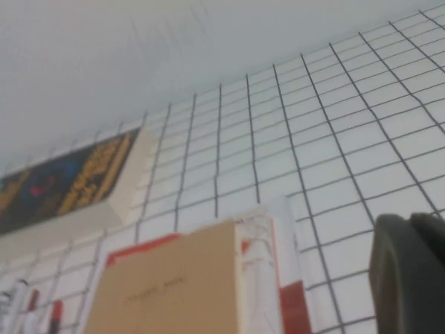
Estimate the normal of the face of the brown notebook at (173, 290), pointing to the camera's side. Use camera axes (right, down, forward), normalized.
[-0.41, -0.76, -0.51]
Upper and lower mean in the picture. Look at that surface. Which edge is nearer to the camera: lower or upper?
Lower.
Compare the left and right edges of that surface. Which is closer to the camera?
Right.
